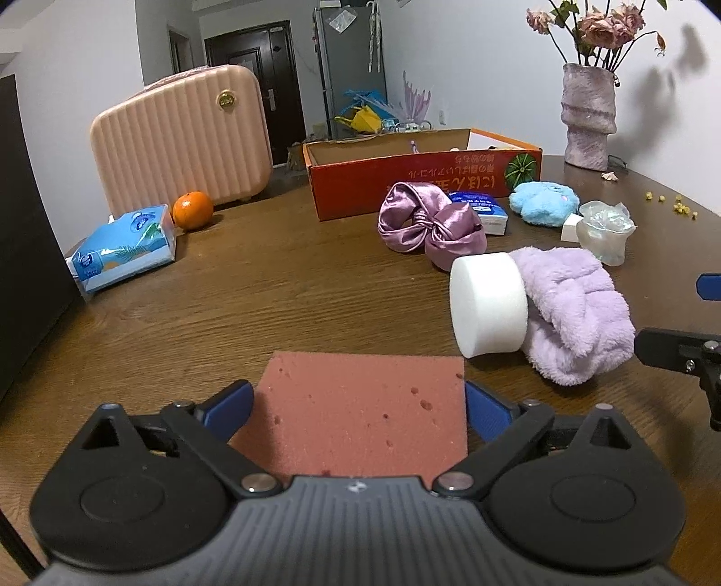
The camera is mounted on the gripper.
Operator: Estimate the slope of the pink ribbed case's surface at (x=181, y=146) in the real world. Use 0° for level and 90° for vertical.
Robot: 90°
